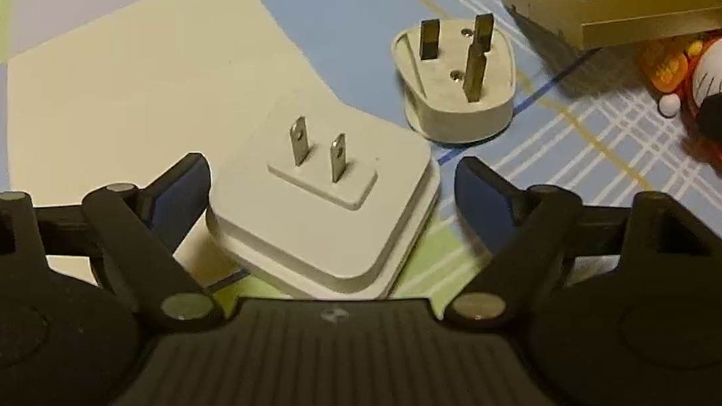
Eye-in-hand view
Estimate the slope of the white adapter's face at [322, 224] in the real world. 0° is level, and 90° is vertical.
15°
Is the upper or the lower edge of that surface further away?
upper
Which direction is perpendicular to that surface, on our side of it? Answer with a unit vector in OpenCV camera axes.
(0.04, -0.25, -0.97)
